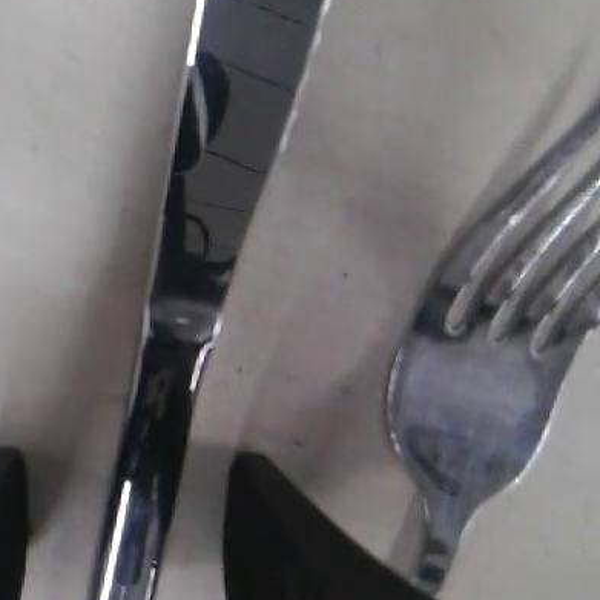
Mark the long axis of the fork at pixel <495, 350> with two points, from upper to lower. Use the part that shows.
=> <591, 98> and <407, 583>
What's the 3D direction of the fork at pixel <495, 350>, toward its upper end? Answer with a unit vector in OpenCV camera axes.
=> (0.27, -0.94, -0.19)
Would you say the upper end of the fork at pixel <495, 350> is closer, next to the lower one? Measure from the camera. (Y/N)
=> Y
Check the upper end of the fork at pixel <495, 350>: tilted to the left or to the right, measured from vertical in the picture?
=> Right
